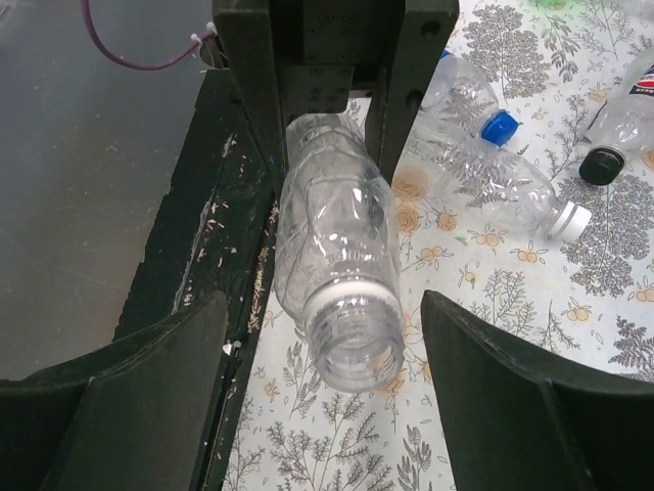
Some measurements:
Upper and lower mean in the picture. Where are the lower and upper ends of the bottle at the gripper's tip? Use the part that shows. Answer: (x=357, y=392) and (x=321, y=112)
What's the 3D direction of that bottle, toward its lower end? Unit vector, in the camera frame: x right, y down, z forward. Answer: x=0.08, y=0.76, z=-0.65
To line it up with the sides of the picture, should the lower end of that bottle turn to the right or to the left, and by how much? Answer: turn it 7 degrees left
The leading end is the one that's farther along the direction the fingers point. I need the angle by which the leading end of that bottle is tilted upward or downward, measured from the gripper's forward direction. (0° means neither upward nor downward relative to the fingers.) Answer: 0 degrees
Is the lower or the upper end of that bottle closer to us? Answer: lower
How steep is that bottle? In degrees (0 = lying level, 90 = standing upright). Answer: 15 degrees
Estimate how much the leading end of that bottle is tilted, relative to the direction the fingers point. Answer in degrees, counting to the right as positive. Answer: -5
